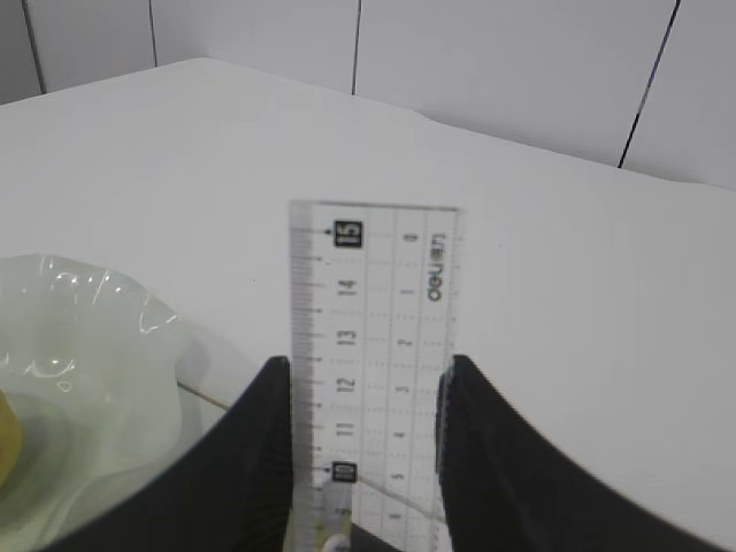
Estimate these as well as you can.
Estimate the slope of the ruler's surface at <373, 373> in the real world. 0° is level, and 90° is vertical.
76°.

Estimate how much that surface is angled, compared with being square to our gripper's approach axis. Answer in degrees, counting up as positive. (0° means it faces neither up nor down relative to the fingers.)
6

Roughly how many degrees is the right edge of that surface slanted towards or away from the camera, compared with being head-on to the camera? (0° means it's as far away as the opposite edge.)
4° towards.

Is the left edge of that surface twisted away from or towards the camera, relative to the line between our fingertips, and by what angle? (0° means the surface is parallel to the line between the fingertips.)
5° away.

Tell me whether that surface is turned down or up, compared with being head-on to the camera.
Down.

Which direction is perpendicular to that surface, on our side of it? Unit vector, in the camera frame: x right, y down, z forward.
[-0.07, 0.34, -0.94]

